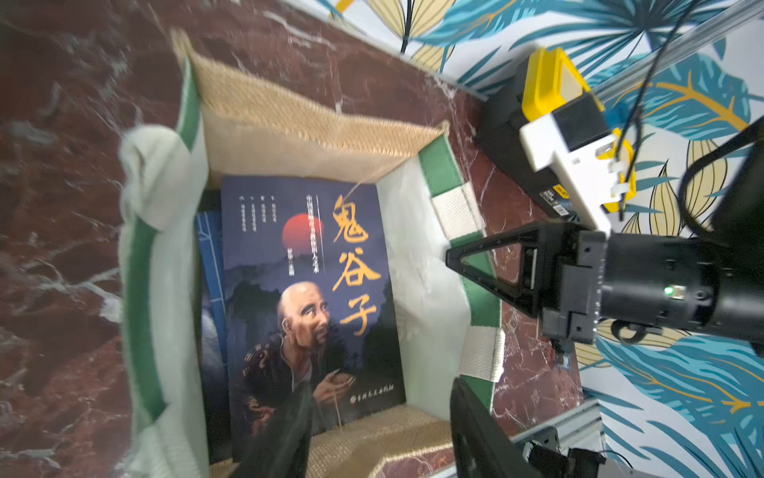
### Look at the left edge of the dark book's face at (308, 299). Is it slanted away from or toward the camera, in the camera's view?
toward

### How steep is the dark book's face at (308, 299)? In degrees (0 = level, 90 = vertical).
6°

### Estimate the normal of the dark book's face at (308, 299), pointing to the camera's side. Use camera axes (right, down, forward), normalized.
[0.41, -0.17, -0.90]

